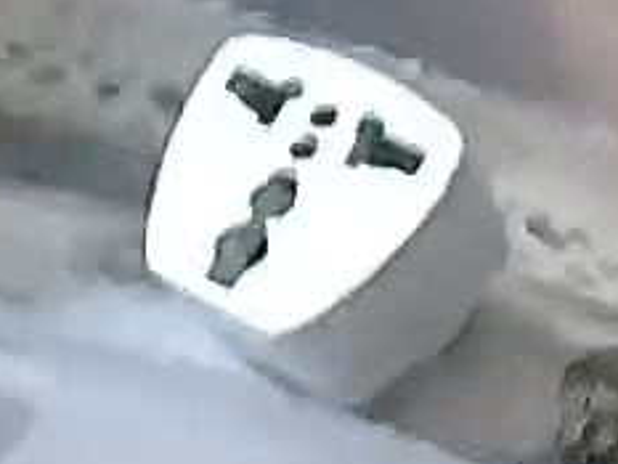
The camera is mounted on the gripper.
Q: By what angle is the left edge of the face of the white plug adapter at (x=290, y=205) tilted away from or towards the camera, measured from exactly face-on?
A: 20° away from the camera
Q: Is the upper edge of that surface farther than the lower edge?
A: yes
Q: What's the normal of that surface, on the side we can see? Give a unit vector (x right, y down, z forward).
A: (-0.30, -0.37, -0.88)
